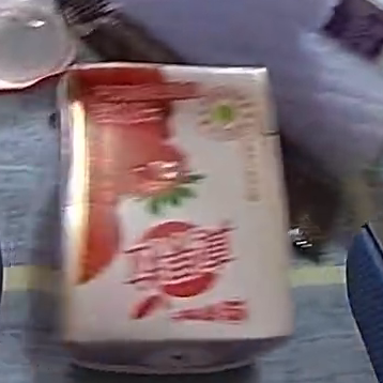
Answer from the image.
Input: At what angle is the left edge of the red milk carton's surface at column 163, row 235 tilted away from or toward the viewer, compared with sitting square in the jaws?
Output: toward the viewer by 8°
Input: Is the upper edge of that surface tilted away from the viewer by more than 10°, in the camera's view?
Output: yep
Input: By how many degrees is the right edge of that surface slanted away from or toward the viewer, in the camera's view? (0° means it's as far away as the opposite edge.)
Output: away from the viewer by 9°
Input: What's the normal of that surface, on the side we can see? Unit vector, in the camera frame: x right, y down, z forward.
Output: [0.18, -0.42, -0.89]
